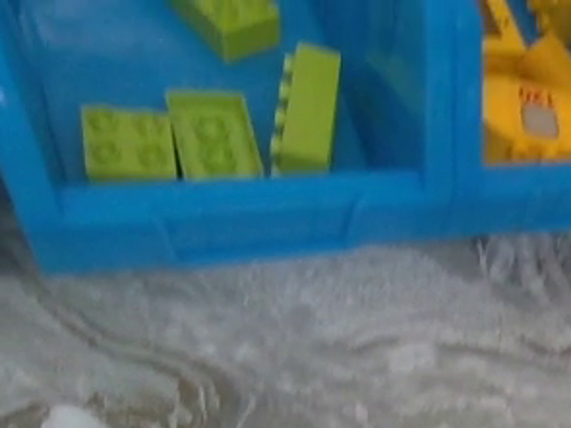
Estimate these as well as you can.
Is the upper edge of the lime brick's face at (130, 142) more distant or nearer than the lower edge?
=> More distant
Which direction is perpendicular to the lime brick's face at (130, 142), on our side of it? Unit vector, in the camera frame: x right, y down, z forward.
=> x=0.10, y=-0.60, z=-0.79
